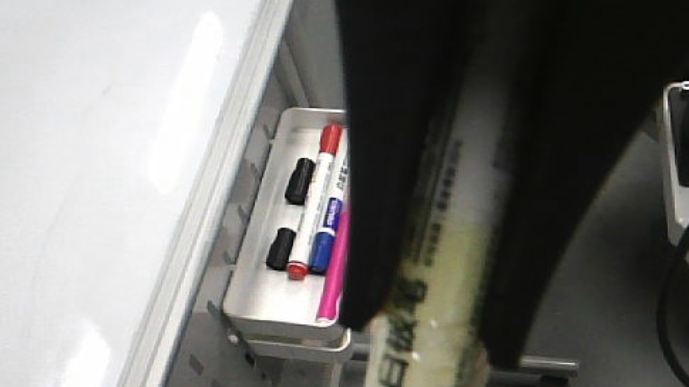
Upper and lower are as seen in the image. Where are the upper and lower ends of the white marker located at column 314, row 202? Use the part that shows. column 335, row 123 and column 294, row 279
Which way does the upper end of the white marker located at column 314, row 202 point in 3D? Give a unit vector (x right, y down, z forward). x=0.19, y=-0.80, z=0.56
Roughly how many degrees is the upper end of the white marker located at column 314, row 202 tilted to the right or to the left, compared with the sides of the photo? 15 deg right
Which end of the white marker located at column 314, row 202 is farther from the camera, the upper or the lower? upper
